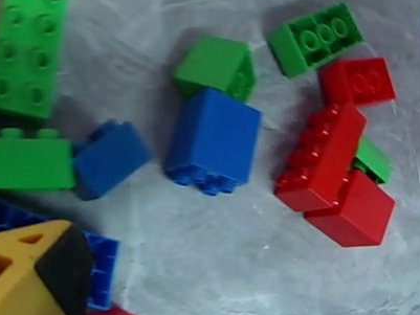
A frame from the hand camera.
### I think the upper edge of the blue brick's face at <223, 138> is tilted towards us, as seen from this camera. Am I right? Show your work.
Normal (right, down, forward): x=0.47, y=-0.14, z=-0.87
Result: nope

